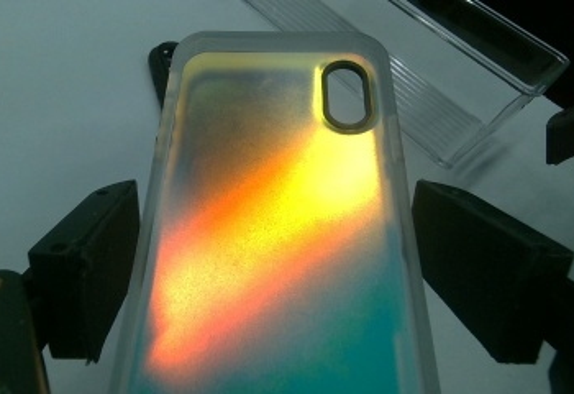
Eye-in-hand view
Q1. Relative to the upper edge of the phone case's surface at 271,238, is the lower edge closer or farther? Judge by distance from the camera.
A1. Closer

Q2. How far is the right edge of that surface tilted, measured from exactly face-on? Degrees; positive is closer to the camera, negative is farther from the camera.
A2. -1

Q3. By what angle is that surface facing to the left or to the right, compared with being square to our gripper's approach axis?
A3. 5° to the left

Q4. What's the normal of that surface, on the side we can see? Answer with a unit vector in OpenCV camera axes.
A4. x=0.06, y=-0.38, z=-0.92

